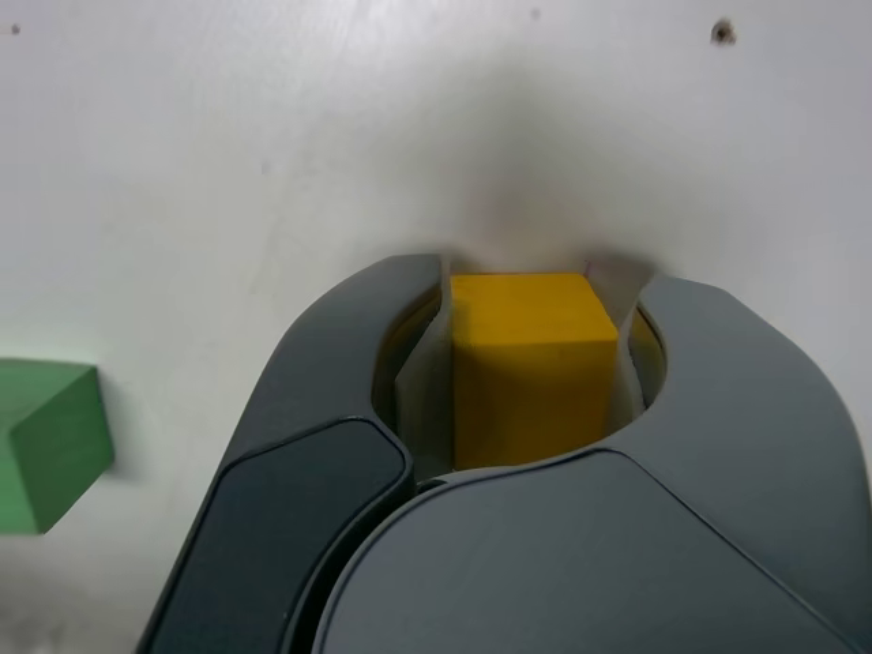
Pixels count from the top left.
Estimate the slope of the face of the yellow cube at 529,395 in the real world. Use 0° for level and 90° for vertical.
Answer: 4°
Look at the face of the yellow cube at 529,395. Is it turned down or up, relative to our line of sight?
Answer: down
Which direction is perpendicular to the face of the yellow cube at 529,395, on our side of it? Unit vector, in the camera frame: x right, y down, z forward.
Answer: (-0.02, 0.37, -0.93)
